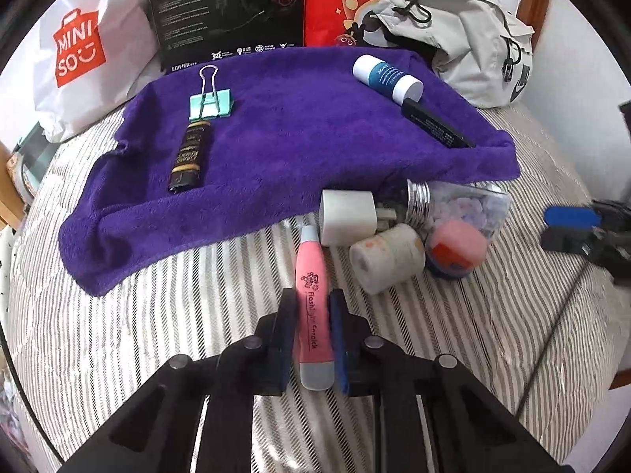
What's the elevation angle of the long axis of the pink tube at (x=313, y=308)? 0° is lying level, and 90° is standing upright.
0 degrees
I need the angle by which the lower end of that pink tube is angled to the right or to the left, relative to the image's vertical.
right by 3 degrees
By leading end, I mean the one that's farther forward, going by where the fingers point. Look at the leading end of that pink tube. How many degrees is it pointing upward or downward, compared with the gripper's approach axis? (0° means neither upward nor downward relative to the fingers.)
up by 46 degrees
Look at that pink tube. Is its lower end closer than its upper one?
yes
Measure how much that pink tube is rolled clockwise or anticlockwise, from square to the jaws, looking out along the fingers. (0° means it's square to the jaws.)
anticlockwise by 4 degrees
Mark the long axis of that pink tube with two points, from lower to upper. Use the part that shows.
(x=318, y=390) and (x=308, y=225)
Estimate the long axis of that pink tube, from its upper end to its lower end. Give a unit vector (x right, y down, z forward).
[0.06, 0.88, -0.47]
